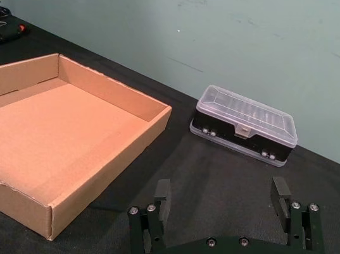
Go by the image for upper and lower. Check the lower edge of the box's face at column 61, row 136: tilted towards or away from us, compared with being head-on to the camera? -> Towards us.
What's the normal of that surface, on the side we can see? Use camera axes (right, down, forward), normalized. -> [0.25, -0.79, -0.56]
